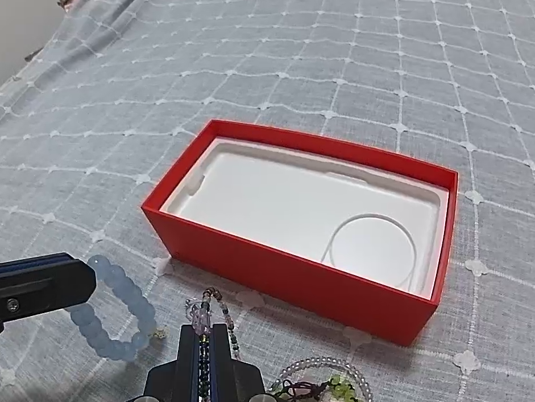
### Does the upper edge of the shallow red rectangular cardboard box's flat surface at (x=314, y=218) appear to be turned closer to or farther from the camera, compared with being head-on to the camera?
farther from the camera

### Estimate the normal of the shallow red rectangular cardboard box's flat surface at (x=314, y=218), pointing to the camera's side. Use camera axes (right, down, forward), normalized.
x=-0.13, y=-0.64, z=-0.76

